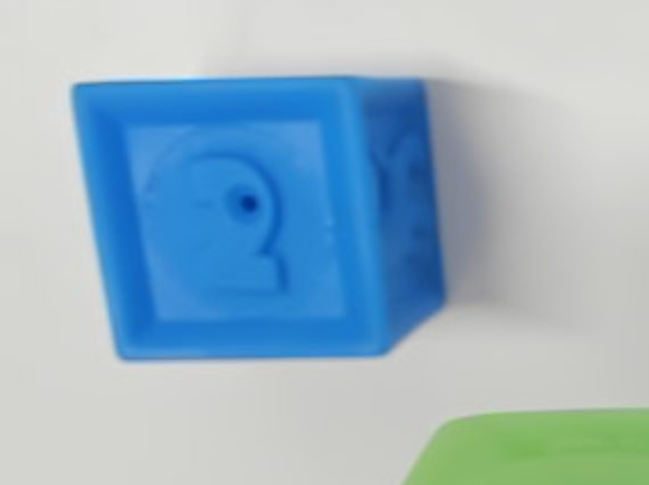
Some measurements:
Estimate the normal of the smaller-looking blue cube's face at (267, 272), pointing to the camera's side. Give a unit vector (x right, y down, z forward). [-0.35, 0.11, -0.93]
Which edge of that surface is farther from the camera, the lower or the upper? the lower edge
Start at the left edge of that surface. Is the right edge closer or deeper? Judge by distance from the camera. closer
